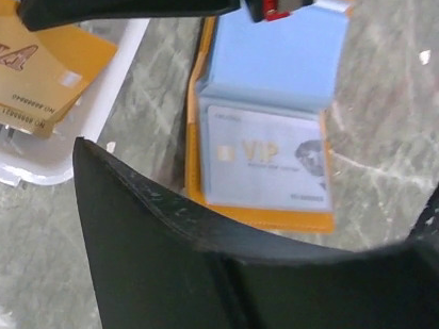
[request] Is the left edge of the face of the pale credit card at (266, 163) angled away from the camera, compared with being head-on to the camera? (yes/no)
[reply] No.
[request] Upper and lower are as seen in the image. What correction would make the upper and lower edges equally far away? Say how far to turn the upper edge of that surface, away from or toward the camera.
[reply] Turn it toward the camera by 7 deg.
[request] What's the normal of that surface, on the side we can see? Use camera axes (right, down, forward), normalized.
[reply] (0.66, -0.08, -0.74)
